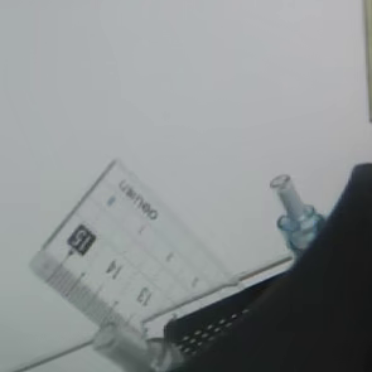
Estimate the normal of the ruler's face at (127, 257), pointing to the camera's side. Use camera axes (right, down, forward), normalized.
(0.63, -0.08, -0.77)
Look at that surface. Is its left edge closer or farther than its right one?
closer
